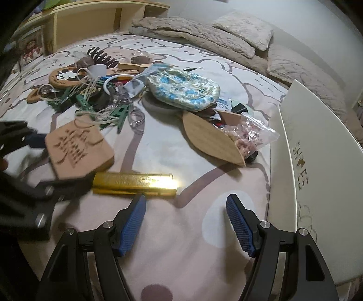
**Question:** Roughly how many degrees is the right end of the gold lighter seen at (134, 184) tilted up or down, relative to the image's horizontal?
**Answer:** 2° down

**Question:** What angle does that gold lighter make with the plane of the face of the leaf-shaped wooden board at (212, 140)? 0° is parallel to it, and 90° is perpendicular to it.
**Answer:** 39°

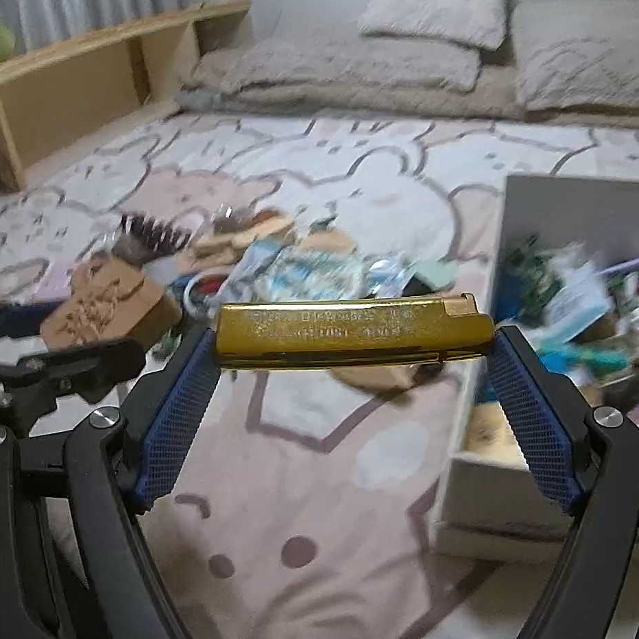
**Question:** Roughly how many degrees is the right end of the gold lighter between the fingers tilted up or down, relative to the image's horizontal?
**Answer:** 2° up

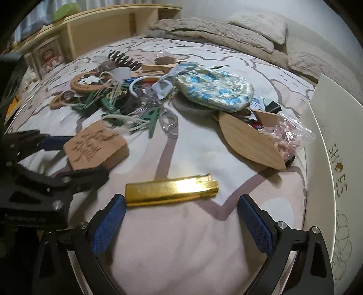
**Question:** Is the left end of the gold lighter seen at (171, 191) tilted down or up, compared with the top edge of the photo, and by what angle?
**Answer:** 8° down

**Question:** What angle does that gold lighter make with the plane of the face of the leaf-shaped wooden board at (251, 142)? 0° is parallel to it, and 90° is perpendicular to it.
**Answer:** 47°

